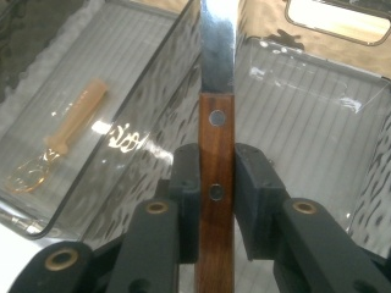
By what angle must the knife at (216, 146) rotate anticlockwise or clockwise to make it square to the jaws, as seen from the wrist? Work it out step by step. Ends: upper (218, 0); lower (214, 292)
Axis, lower to upper (right, down, forward): (0.01, -1.00, 0.00)
Fingers: (-0.01, -0.31, 0.95)
Result: turn it 1° anticlockwise
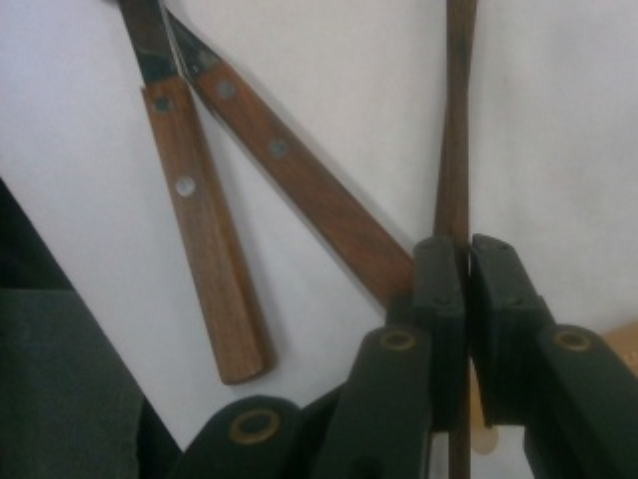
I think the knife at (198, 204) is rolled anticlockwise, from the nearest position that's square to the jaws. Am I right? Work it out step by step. Ends: upper (137, 0); lower (251, 377)
Axis, lower to upper (right, down, forward): (-0.31, -0.93, 0.20)
Fingers: (0.22, -0.31, 0.93)
Result: yep
